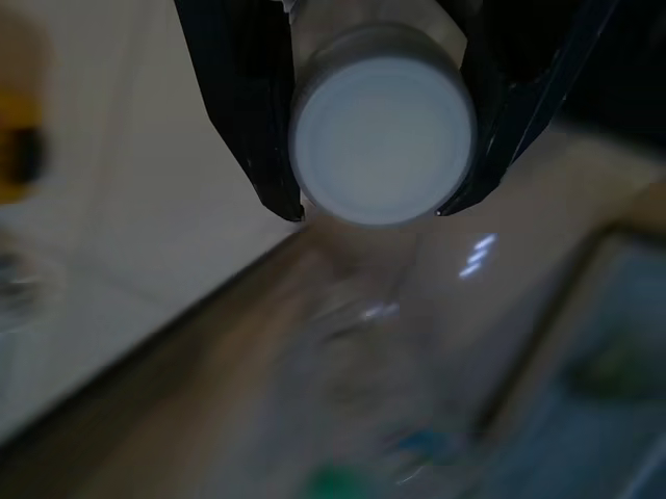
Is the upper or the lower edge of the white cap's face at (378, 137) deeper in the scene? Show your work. Normal (right, down, forward): (-0.01, 0.62, -0.79)
Result: Lower
